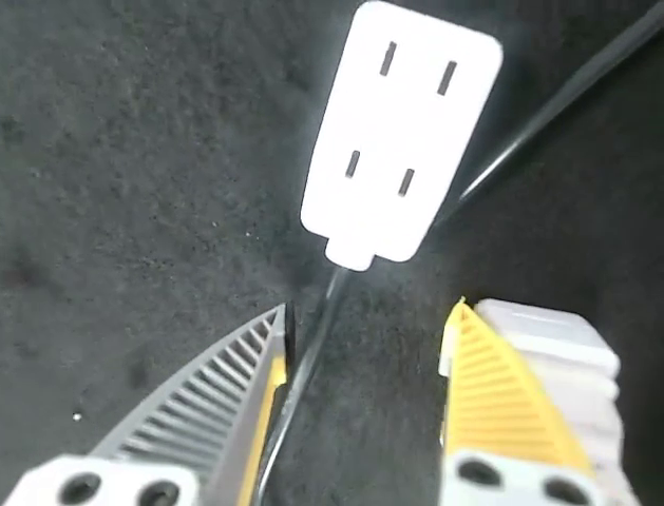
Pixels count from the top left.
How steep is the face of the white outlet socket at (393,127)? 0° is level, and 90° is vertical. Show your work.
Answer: Normal (right, down, forward): [-0.15, 0.32, -0.93]
Up: [-0.11, 0.32, -0.94]
Result: 2°
